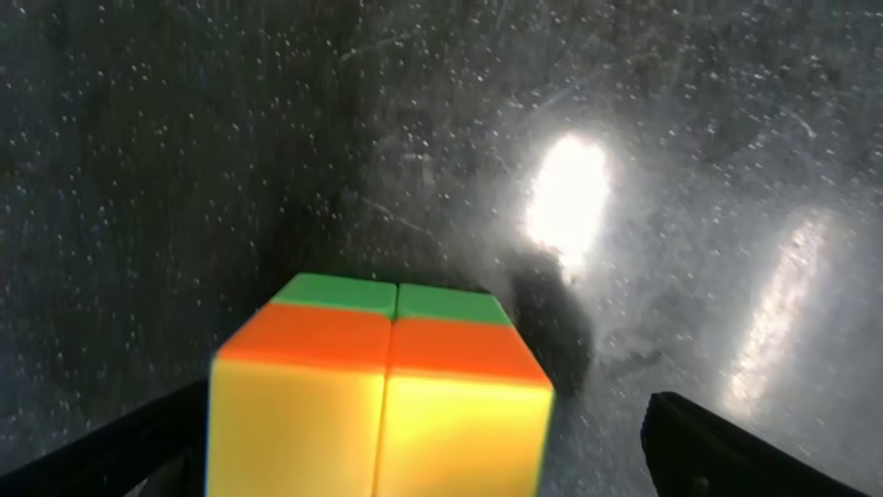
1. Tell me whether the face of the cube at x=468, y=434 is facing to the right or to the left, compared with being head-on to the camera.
to the right
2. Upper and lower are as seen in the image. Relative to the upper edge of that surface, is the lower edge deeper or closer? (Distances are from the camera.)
deeper
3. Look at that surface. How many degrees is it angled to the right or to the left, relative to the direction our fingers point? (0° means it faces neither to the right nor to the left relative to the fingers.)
7 degrees to the right
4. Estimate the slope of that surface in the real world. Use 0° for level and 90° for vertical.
3 degrees
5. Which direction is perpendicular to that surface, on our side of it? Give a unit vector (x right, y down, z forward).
x=0.11, y=0.13, z=-0.99
